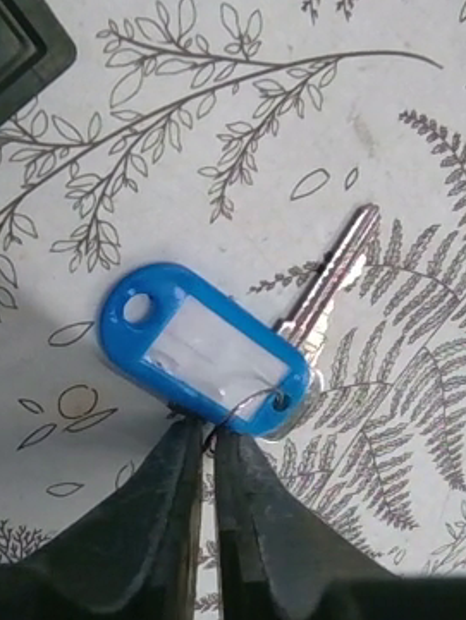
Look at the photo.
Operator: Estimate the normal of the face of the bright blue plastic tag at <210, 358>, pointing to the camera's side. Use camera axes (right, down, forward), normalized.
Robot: (0.43, 0.37, -0.82)
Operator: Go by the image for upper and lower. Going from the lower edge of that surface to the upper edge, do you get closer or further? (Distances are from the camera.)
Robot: closer
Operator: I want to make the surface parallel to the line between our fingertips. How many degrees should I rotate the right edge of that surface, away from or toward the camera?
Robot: turn it 25° toward the camera
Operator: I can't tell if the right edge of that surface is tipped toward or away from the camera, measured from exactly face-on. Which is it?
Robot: away from the camera
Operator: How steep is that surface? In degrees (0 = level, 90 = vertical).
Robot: 2°
